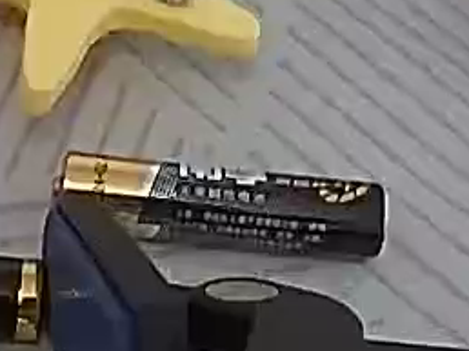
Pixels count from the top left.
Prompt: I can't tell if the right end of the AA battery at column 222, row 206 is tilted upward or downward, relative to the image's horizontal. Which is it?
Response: down

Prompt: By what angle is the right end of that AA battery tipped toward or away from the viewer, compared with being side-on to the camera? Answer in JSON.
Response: {"direction": "away", "degrees": 7}

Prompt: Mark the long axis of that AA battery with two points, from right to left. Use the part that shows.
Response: column 384, row 230 and column 59, row 179

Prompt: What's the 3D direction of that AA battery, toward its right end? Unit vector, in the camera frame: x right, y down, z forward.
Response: (0.98, 0.16, 0.12)

